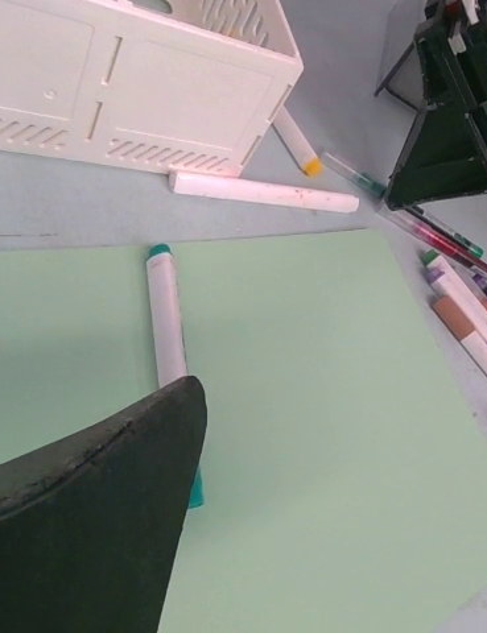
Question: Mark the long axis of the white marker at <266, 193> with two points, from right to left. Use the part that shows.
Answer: <358, 205> and <169, 181>

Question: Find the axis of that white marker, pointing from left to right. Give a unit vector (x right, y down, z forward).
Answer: [0.90, -0.02, 0.44]

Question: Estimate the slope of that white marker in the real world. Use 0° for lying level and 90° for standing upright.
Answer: 1 deg.

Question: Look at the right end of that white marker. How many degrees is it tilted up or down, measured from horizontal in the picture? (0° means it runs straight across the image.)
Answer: Down by 7 deg.

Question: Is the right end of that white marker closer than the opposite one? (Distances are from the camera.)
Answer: Nope.

